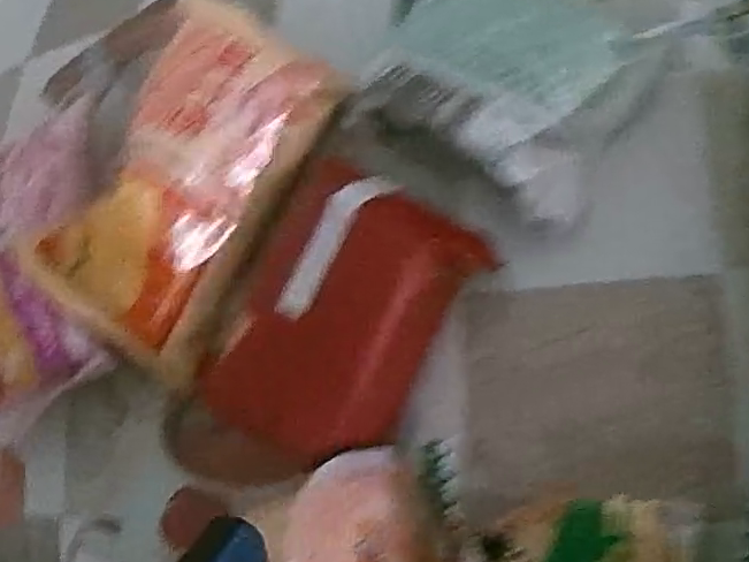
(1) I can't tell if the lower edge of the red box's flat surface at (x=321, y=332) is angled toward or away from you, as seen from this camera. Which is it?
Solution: toward
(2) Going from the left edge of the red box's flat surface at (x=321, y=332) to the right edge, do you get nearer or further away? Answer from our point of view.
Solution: nearer
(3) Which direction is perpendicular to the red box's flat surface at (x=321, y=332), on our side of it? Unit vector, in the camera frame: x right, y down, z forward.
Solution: [-0.38, -0.33, -0.86]
